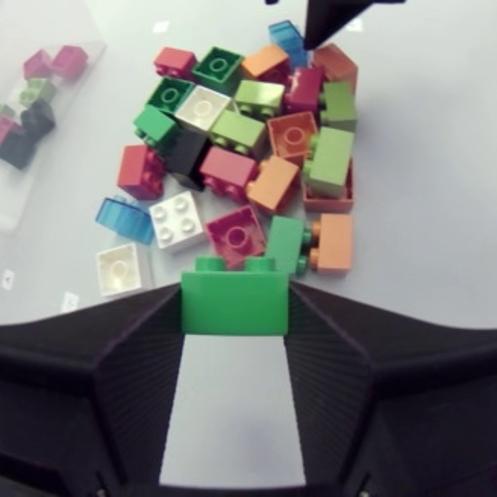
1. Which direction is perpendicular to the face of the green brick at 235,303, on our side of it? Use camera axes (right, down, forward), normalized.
(0.02, -0.03, -1.00)
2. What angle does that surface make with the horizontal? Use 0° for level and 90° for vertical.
15 deg.
